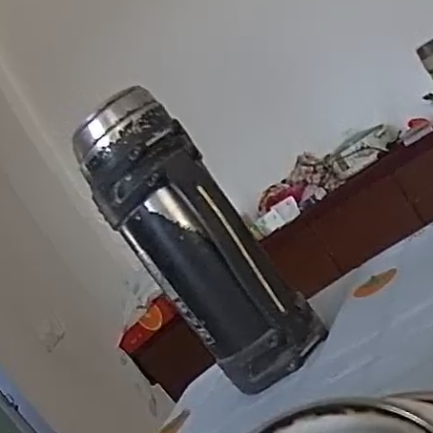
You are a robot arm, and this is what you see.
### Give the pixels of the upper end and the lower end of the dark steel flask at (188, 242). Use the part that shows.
(100, 105) and (288, 375)

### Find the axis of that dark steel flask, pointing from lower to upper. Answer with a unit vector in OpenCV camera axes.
[-0.59, -0.81, 0.02]

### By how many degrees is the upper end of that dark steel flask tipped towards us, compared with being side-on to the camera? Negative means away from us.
-1

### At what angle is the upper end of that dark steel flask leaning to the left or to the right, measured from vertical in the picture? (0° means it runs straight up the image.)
left by 35°

